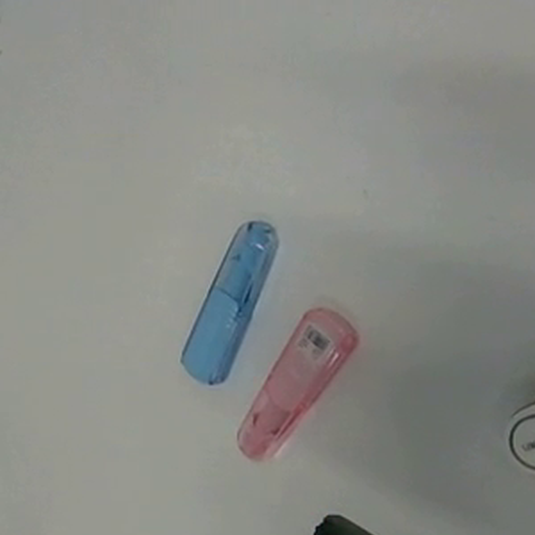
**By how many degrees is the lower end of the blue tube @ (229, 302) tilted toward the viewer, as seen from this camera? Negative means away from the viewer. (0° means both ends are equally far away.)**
-16

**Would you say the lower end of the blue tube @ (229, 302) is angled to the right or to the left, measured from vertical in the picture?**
To the left

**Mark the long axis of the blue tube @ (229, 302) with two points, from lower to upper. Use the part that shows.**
(195, 380) and (265, 221)

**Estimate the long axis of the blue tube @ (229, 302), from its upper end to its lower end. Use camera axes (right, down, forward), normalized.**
(-0.40, 0.89, 0.21)

